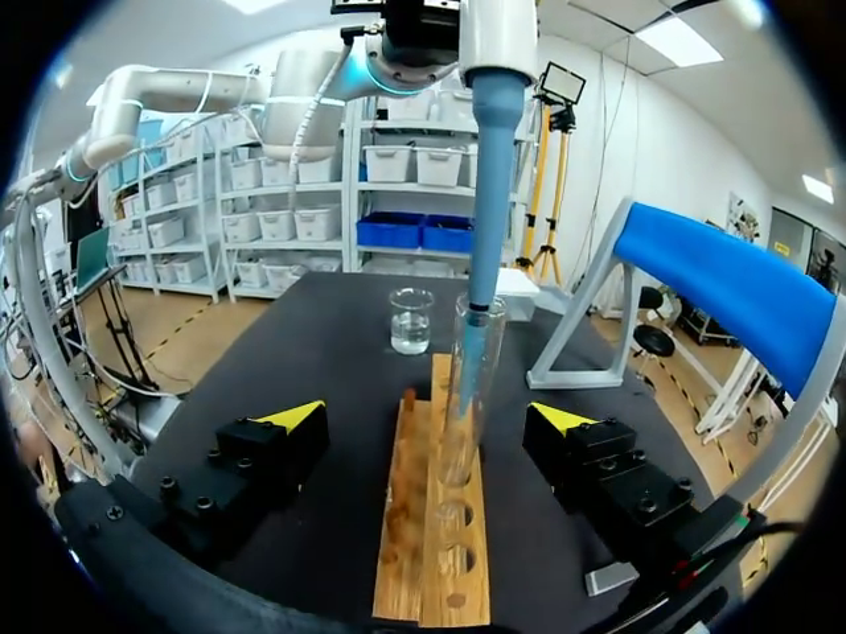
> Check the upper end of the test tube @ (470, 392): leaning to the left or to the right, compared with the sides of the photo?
Right
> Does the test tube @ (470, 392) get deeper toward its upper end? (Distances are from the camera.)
No
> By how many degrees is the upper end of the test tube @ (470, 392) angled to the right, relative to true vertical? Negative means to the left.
-2
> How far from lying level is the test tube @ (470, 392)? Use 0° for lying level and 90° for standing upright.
88 degrees
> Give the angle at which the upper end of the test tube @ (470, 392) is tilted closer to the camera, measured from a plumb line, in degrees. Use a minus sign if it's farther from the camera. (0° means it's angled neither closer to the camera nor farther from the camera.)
-2
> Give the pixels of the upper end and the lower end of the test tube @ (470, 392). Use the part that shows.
(484, 296) and (451, 486)
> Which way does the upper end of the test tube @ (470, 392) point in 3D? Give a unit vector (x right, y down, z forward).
[0.03, -0.89, -0.46]
